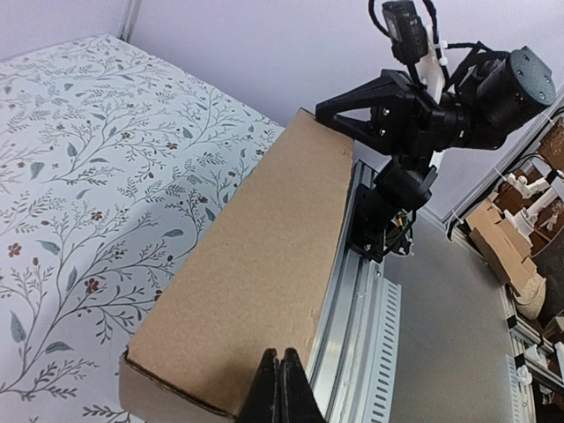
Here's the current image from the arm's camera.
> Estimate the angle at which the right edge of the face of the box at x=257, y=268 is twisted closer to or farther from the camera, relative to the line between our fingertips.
19° farther
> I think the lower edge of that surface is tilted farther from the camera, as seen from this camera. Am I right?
no
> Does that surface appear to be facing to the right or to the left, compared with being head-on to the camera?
right
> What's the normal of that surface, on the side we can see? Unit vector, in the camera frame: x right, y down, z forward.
(0.34, -0.69, -0.64)
